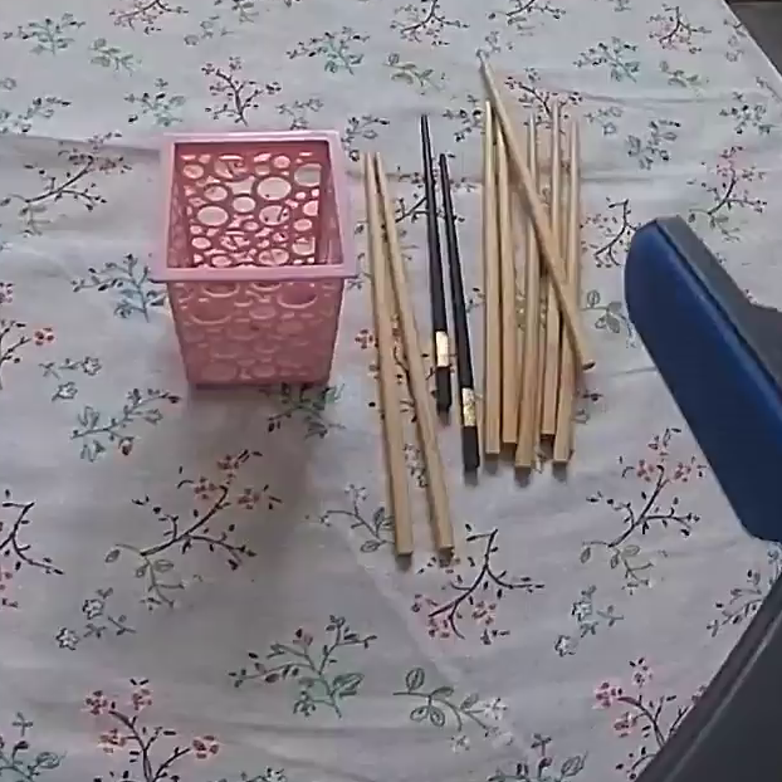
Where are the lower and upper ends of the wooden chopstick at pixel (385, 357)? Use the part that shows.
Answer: (401, 557) and (367, 155)
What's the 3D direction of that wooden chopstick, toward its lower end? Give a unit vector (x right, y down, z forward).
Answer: (0.08, 0.91, -0.41)
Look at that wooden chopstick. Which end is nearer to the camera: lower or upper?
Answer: The lower end
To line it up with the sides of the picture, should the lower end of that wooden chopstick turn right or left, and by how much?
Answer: Turn it left by 5°
